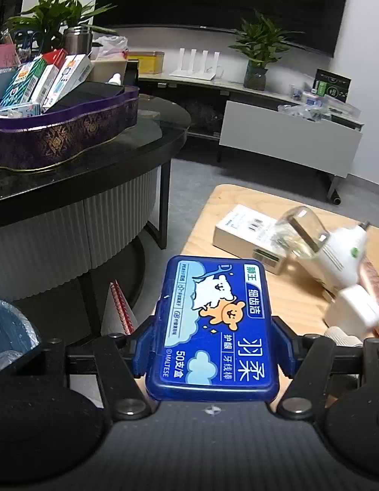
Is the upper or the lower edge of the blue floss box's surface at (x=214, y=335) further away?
upper
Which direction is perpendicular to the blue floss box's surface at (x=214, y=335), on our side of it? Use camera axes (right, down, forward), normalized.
(-0.03, -0.77, -0.63)
